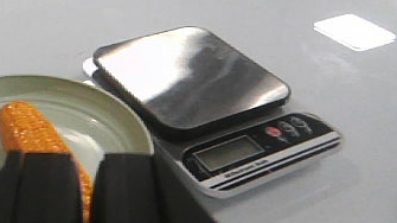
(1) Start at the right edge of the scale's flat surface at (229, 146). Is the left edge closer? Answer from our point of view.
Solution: Yes
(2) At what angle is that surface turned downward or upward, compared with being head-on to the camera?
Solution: 47 degrees upward
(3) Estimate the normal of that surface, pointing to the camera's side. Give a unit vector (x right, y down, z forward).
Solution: [0.21, -0.75, -0.63]
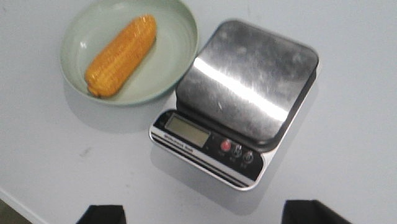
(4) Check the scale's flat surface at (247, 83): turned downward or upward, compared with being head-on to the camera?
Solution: Upward
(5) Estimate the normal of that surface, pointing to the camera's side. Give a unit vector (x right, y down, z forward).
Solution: [-0.10, -0.51, -0.86]
